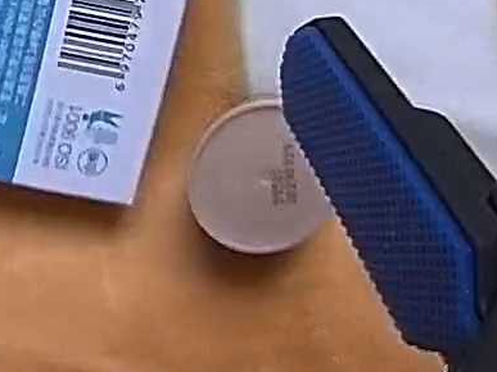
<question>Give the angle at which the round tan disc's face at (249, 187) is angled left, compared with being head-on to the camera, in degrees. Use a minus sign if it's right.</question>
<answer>-10</answer>
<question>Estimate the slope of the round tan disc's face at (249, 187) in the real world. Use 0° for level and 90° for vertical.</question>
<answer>9 degrees</answer>
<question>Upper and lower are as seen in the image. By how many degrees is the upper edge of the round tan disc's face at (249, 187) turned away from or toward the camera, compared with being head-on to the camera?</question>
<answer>7 degrees toward</answer>
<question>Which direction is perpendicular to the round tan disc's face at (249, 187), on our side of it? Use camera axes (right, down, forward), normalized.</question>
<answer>[0.18, 0.12, -0.98]</answer>
